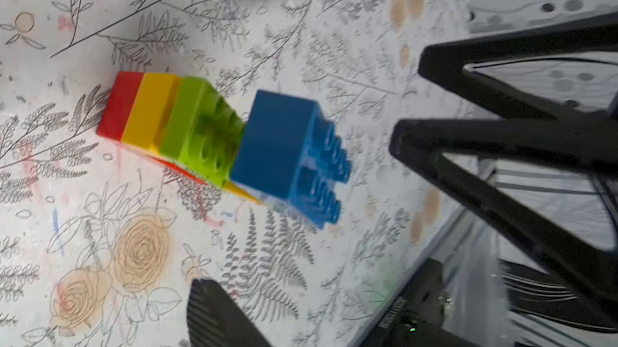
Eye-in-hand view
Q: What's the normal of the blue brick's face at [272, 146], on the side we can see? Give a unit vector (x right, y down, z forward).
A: (-0.12, -0.25, -0.96)
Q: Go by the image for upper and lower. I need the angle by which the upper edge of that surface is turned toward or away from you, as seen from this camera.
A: Away from me by 17°
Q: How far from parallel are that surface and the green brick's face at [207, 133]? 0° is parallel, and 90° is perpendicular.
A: 70°
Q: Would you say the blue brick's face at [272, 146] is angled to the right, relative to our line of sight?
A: No
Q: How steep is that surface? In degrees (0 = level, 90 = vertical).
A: 73°
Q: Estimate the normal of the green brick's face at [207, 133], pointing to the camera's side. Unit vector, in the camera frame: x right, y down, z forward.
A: (0.84, 0.18, -0.51)
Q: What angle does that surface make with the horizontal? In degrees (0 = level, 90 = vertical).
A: 4°
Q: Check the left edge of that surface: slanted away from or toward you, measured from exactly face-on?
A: Toward me
